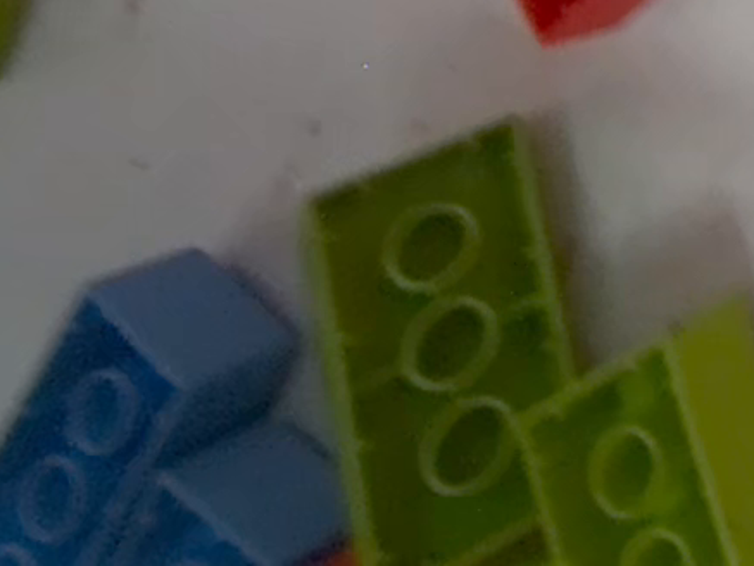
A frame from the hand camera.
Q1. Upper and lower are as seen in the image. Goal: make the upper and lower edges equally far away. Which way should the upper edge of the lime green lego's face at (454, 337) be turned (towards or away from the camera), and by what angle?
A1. Turn it 2 degrees away from the camera

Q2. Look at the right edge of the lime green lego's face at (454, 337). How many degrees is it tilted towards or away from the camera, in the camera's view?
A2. 0 degrees

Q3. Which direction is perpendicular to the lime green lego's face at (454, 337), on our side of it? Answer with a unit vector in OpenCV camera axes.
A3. x=-0.03, y=-0.01, z=-1.00

